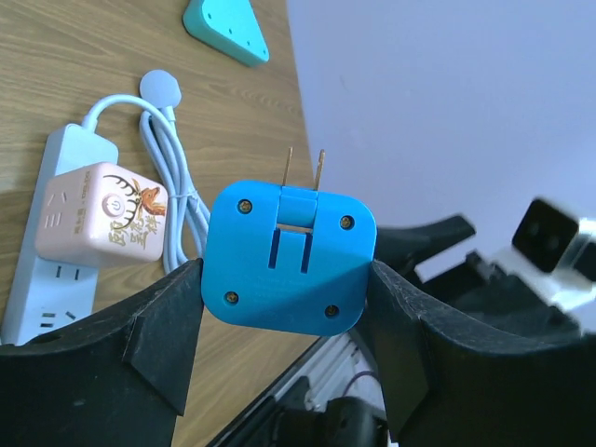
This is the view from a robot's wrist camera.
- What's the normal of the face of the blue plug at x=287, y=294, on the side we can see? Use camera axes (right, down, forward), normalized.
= (0.08, 0.06, -1.00)
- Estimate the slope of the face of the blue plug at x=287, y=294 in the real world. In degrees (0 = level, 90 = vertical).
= 59 deg
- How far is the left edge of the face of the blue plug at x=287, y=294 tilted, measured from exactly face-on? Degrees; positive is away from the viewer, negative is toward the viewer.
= -3
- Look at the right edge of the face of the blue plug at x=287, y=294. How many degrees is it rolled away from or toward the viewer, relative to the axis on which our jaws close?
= 5 deg away from the viewer
